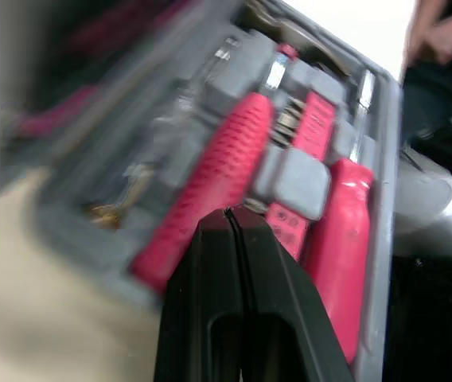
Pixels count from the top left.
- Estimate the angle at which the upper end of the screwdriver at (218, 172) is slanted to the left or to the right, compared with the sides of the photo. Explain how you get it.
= Ends: upper (294, 53); lower (146, 284)
Result: 33° to the right.
